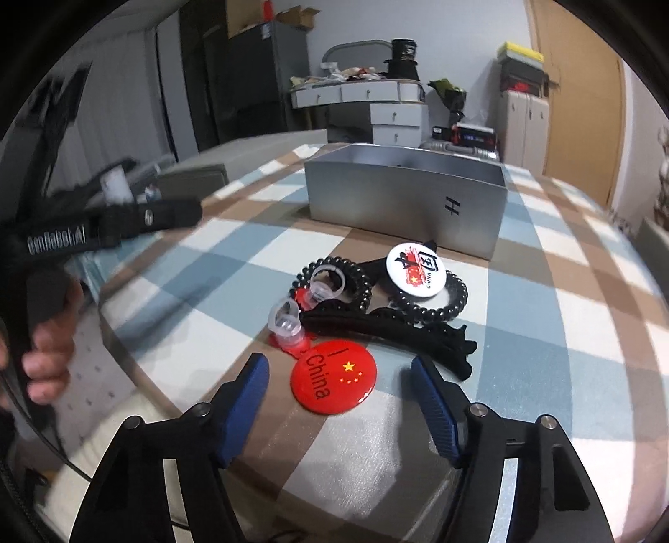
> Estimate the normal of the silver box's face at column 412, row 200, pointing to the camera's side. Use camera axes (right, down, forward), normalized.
[-0.49, 0.54, -0.68]
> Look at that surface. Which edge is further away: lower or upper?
The lower edge.
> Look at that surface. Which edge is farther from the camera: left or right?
The left edge.
